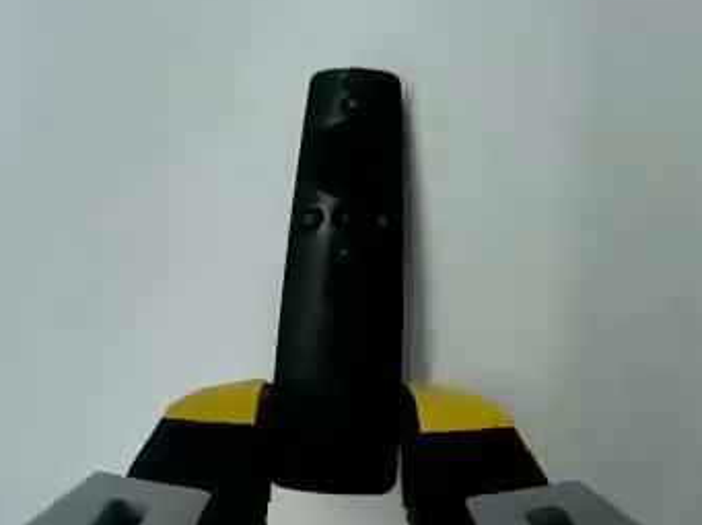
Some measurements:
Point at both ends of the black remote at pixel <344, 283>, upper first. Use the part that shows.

<360, 69> and <326, 494>

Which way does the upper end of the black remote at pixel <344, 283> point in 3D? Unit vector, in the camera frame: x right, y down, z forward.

(0.07, -0.96, 0.28)

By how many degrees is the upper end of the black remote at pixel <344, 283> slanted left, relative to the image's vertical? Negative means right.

-5

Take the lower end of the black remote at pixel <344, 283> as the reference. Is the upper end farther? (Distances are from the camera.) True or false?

true

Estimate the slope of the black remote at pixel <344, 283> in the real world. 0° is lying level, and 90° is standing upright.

6 degrees

